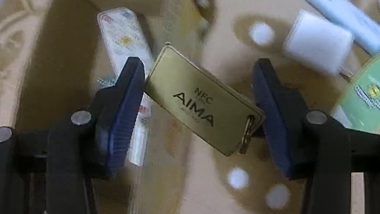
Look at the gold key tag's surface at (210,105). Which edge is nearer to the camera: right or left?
The right edge
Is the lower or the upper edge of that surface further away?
The lower edge
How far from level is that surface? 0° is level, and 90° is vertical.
21 degrees
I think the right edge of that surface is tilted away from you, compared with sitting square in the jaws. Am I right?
Nope
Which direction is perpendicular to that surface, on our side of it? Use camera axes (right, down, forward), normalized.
x=-0.28, y=0.19, z=-0.94
